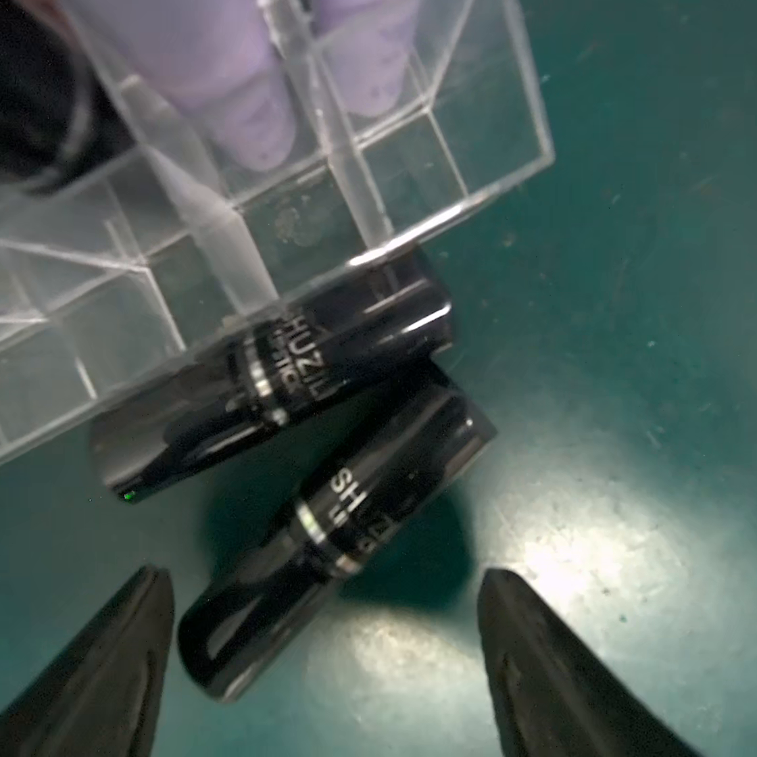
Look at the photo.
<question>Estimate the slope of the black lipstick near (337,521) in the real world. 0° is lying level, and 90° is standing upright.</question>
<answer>3°</answer>
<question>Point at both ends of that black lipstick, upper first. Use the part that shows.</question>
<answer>(461,391) and (190,674)</answer>
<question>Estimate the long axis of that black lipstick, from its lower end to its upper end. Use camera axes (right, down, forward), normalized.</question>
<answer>[0.71, -0.71, -0.02]</answer>
